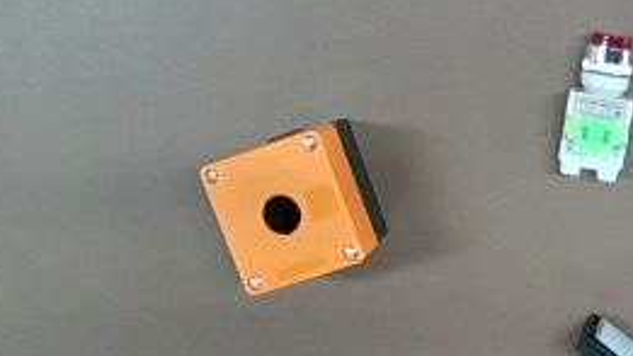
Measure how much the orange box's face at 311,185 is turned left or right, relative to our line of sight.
left by 17 degrees

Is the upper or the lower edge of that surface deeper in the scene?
the lower edge

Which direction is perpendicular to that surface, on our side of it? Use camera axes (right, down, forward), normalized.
[-0.28, 0.19, -0.94]

